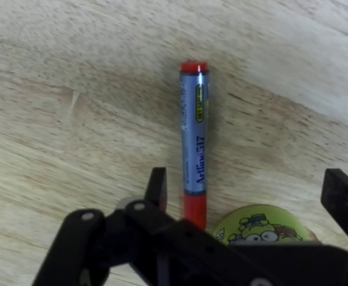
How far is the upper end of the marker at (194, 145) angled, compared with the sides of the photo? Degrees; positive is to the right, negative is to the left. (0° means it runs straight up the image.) -1
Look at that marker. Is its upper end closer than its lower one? yes
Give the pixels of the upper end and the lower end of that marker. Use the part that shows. (193, 61) and (195, 229)
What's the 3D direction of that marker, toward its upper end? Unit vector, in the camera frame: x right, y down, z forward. (-0.04, -0.93, -0.36)
